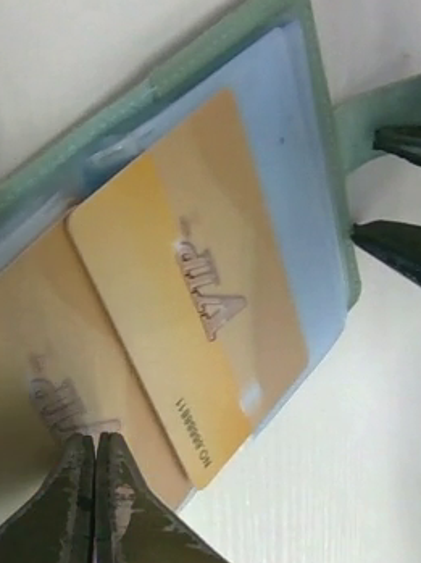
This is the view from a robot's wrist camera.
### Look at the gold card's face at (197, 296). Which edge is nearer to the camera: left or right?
left

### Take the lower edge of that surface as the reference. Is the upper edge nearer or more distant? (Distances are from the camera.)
nearer

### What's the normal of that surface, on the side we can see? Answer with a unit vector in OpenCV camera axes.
(0.74, 0.14, -0.65)

